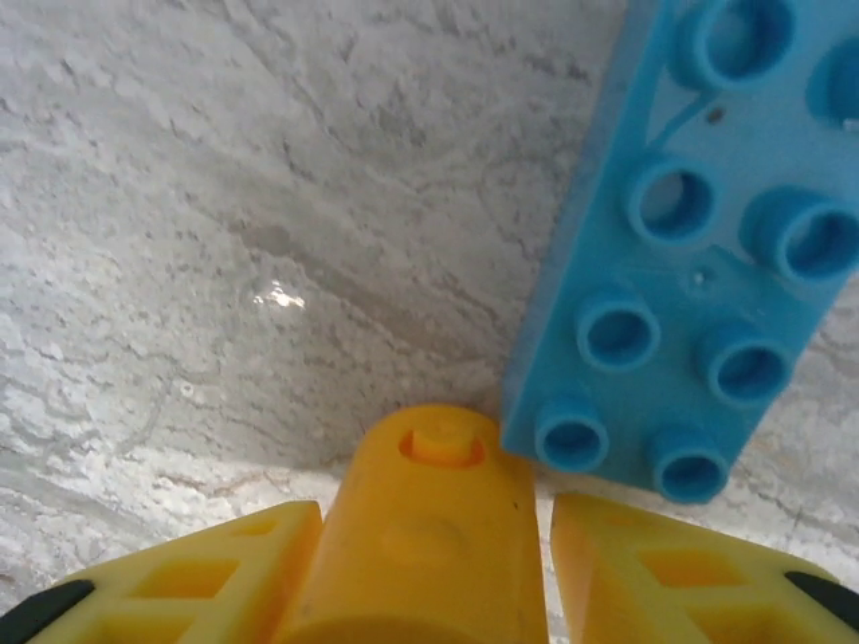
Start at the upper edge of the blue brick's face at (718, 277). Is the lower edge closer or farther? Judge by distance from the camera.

Farther

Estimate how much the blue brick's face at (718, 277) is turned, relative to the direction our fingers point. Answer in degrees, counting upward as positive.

2

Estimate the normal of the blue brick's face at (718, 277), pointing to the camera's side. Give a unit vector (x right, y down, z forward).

x=-0.14, y=0.38, z=-0.91

